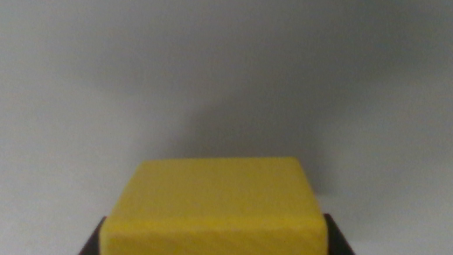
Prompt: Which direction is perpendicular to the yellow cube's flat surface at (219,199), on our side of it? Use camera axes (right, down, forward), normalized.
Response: (-0.01, -0.96, -0.27)

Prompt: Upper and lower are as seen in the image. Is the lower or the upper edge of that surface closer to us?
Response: lower

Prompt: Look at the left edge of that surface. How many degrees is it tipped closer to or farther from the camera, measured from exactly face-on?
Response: 2° farther

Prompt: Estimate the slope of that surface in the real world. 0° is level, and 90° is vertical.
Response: 87°

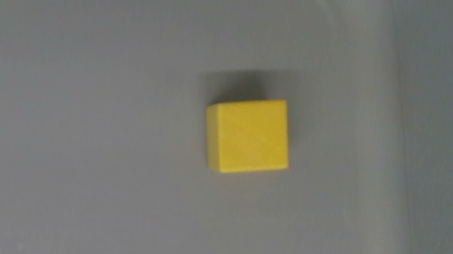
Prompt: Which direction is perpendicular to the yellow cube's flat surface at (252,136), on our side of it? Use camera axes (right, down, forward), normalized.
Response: (0.19, -0.02, -0.98)

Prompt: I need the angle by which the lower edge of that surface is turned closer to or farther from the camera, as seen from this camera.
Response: 1° closer

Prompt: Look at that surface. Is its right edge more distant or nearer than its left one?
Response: more distant

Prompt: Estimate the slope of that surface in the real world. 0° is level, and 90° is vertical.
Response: 1°

